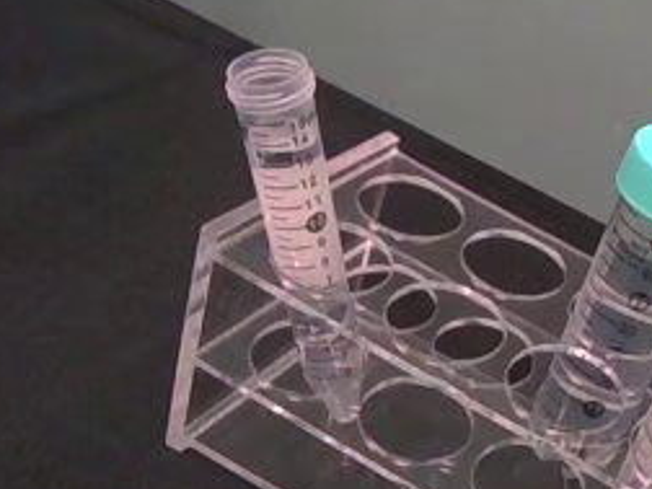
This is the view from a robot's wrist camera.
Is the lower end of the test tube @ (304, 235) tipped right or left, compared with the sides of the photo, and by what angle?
Right by 14 degrees
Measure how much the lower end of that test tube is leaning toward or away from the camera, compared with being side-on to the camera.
Away by 38 degrees
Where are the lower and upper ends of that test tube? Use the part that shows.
(350, 420) and (258, 50)
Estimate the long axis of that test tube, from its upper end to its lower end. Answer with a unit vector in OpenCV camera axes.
x=0.18, y=0.77, z=0.61
